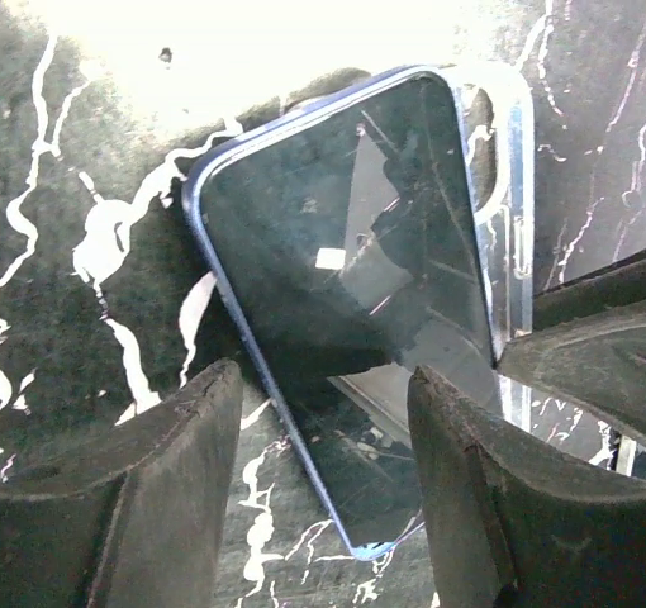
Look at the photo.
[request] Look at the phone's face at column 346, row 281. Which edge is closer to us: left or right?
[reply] The left edge.
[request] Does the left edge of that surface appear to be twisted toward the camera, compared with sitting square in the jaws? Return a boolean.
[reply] True
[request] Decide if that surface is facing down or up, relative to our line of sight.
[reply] Down.
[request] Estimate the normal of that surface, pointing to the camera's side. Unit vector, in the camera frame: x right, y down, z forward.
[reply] x=0.40, y=0.39, z=-0.83
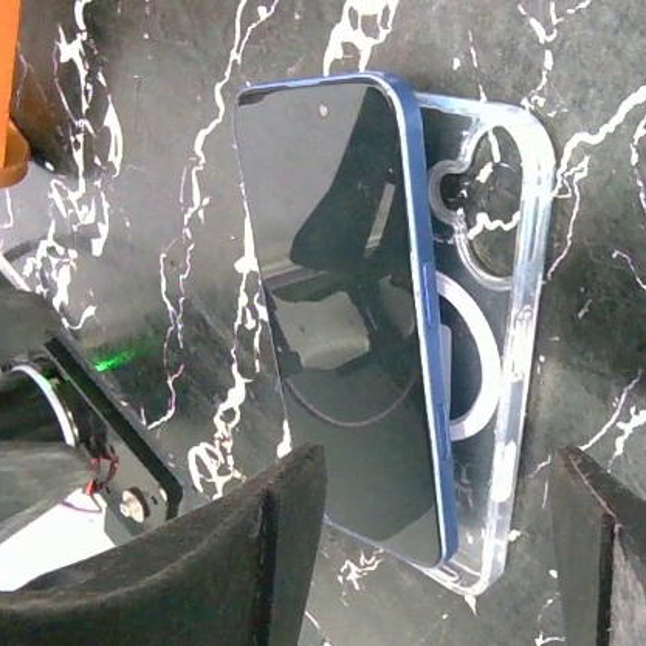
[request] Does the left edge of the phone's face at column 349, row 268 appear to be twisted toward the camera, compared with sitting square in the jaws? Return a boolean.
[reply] False
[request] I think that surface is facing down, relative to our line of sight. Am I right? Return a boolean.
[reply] True
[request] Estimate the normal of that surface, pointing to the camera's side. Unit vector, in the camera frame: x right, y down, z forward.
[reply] x=-0.75, y=0.31, z=-0.59
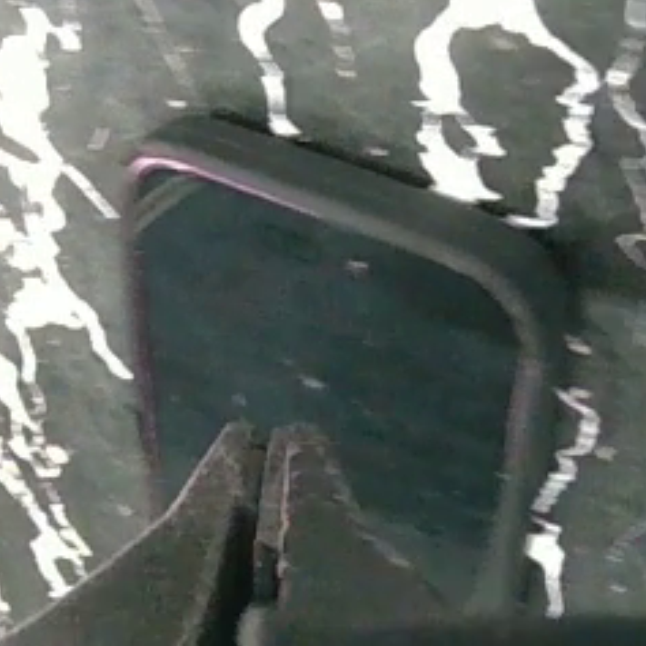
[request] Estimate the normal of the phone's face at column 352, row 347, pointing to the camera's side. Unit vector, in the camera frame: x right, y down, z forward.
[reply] x=-0.52, y=0.52, z=-0.68
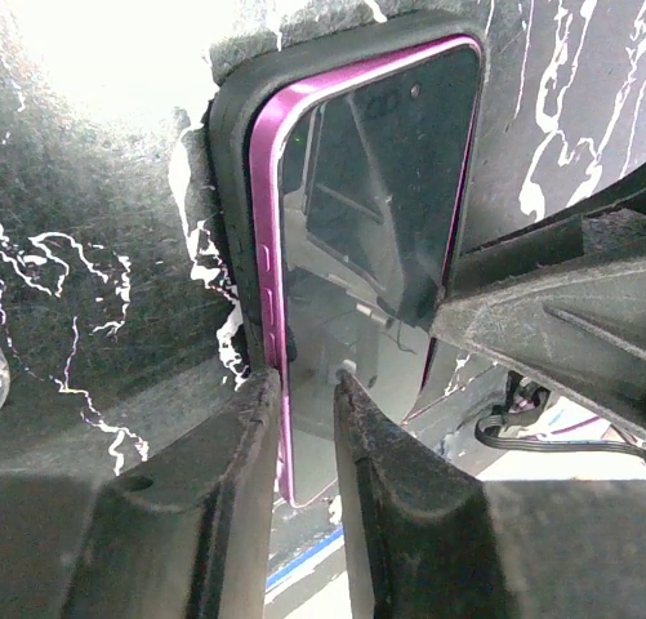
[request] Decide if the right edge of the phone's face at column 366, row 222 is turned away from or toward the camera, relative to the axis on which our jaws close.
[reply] Away from the camera.
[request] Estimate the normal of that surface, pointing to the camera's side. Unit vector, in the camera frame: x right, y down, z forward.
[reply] x=0.65, y=0.51, z=-0.56
